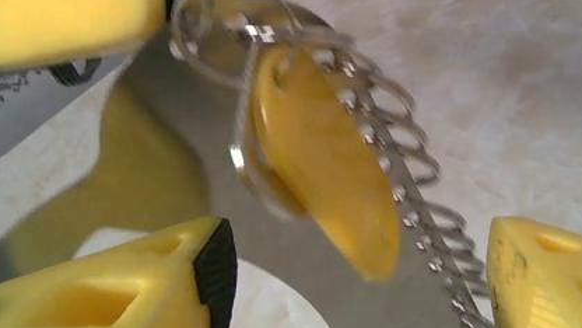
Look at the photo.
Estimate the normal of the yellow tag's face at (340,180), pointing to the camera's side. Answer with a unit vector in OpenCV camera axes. x=0.59, y=0.13, z=-0.80
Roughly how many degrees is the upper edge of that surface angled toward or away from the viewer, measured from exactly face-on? toward the viewer by 11 degrees
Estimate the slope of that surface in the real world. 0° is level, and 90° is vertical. 80 degrees
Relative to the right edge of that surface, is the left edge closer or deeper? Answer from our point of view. closer
